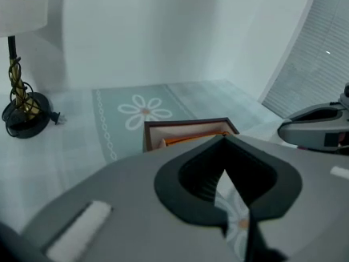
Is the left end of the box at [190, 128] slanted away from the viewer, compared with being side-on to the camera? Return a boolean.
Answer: false
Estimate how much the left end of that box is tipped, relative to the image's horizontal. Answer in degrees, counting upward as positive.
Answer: -7
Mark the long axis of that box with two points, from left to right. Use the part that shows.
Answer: [141, 132] and [236, 122]
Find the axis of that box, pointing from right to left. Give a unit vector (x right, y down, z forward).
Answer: [-0.95, 0.09, -0.29]
